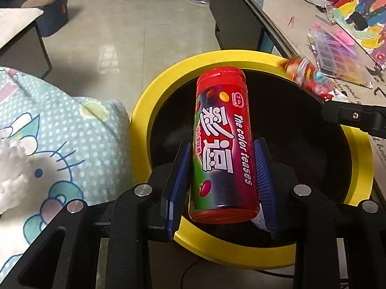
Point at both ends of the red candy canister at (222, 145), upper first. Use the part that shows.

(221, 66) and (223, 223)

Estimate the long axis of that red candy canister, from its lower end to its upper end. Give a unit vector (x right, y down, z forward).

x=0.06, y=-0.87, z=0.49

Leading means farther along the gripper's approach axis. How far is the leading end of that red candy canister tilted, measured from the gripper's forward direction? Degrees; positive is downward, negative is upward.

-32

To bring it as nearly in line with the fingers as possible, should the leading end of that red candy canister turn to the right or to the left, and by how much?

0 deg.

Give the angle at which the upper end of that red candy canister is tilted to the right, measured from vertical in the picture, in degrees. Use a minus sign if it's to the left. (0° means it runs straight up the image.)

-1

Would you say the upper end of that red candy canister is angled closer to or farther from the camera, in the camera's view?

Farther.

